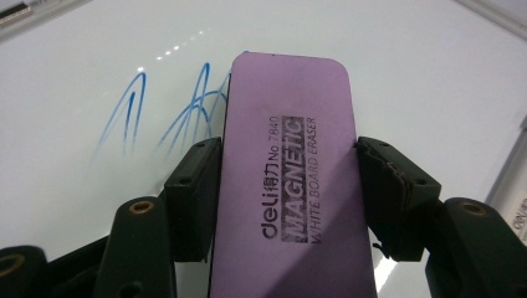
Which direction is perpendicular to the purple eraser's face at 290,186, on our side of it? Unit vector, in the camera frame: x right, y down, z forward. (0.06, -0.40, -0.91)
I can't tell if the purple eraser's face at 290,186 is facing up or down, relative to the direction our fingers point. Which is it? Up.
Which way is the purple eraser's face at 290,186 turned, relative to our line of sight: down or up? Up.
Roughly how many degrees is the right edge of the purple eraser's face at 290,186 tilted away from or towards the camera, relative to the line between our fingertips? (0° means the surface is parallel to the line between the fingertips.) 3 degrees away.
